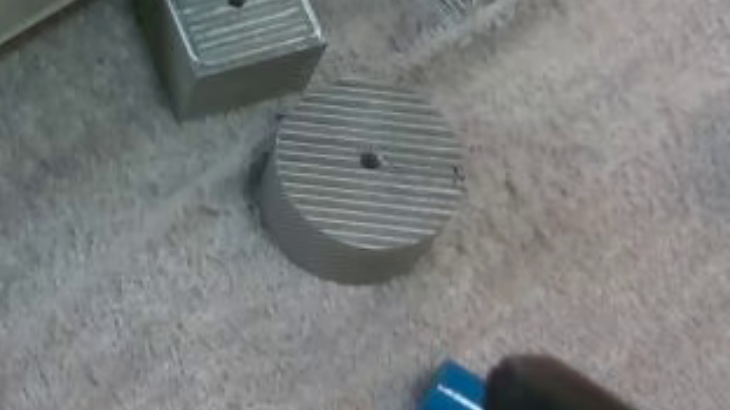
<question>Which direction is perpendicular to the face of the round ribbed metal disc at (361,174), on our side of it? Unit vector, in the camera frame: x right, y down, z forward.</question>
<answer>[0.20, -0.37, -0.91]</answer>
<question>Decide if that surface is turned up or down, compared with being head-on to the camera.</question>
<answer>up</answer>
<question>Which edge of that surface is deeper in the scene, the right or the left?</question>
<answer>the right edge</answer>
